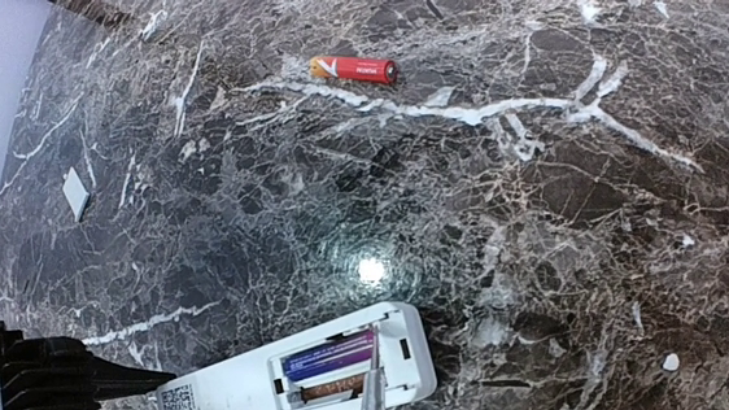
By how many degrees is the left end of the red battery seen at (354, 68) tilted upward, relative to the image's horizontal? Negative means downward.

5

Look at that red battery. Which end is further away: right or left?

the left end

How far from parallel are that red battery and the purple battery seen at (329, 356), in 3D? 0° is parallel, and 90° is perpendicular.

39 degrees

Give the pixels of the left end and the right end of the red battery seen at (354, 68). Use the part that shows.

(310, 66) and (398, 73)

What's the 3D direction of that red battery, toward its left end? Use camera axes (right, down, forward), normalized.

(-0.82, -0.24, 0.52)

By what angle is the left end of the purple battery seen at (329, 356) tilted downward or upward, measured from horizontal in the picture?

downward by 18 degrees

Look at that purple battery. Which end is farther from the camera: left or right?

the left end

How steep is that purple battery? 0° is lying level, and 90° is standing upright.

1 degree

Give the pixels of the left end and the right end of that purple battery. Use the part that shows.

(284, 371) and (375, 342)

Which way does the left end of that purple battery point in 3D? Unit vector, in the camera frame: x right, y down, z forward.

(-0.85, 0.41, 0.35)

